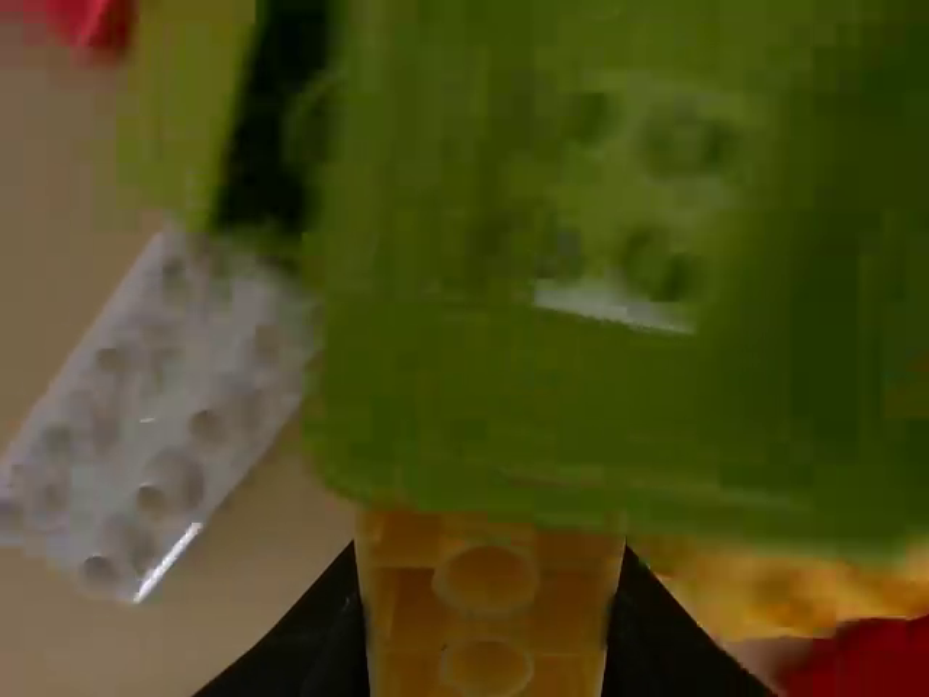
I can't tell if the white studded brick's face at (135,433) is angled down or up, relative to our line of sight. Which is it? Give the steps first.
Normal (right, down, forward): (0.03, 0.27, -0.96)
Result: down

